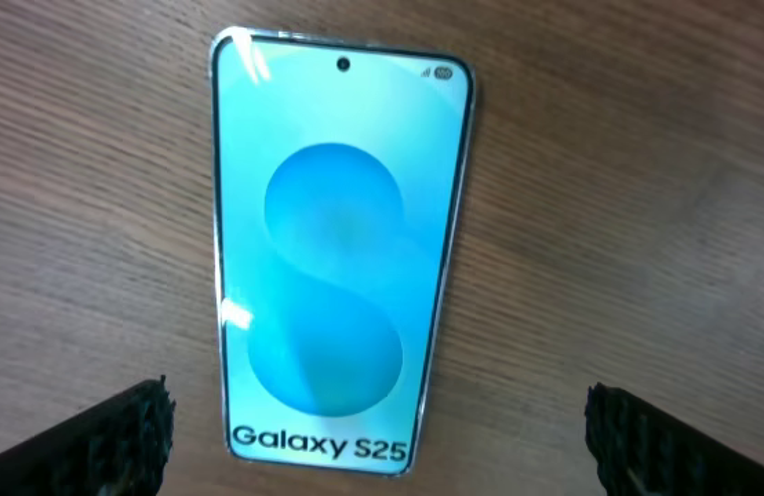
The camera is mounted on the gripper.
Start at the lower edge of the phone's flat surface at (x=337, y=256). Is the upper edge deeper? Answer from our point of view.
no
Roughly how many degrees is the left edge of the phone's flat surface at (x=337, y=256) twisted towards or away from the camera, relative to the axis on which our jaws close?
1° away from the camera
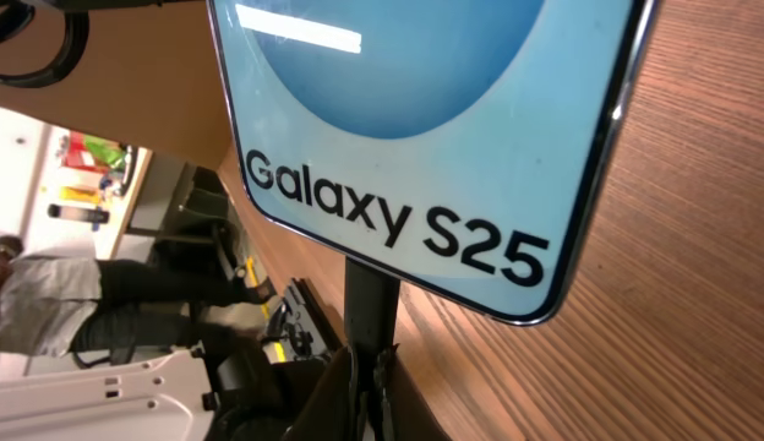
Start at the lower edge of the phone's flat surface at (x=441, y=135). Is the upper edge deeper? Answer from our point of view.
no
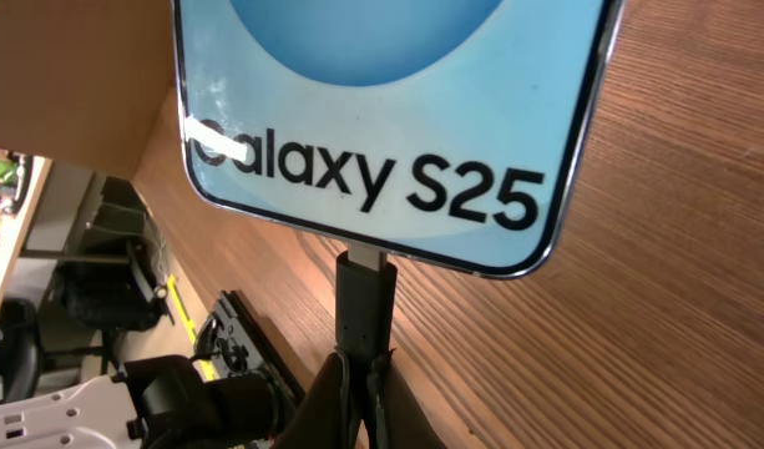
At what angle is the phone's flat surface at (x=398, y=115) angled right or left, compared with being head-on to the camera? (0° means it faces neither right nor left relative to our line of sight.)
20° left
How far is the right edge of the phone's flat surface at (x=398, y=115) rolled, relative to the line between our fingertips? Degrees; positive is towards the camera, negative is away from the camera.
24
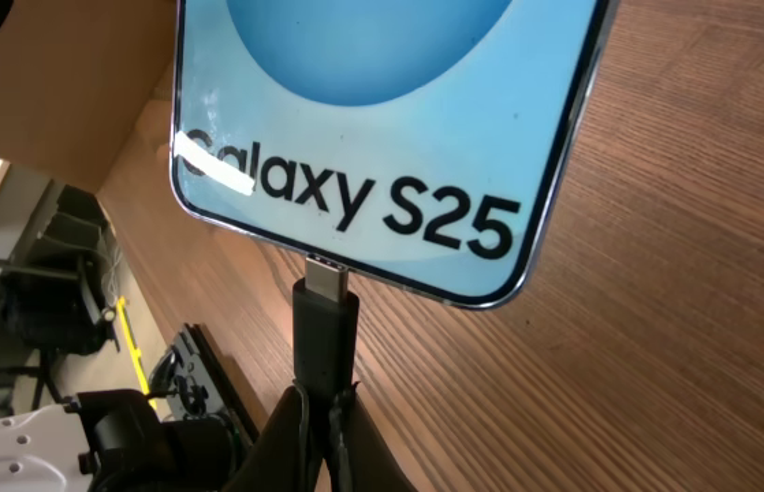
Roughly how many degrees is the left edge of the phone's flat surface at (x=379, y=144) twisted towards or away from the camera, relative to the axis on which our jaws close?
29° away from the camera
